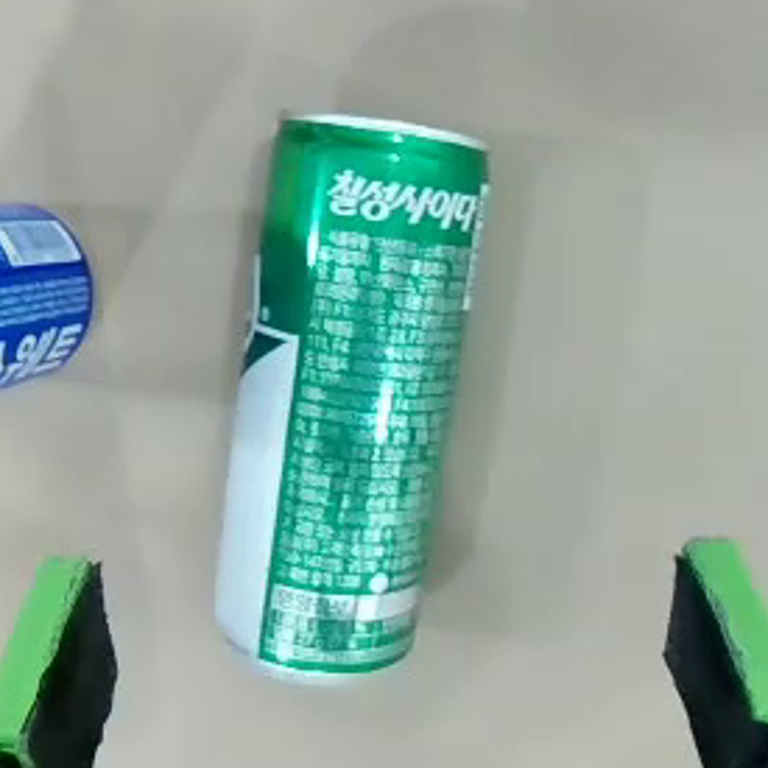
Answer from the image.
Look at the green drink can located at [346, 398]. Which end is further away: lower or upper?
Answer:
Lower.
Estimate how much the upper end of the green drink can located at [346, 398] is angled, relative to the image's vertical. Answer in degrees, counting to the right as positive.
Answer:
6
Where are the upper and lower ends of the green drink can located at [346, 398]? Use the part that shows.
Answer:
[376, 119] and [317, 676]
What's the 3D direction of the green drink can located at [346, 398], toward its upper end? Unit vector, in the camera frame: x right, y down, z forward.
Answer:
[0.11, -0.98, -0.17]
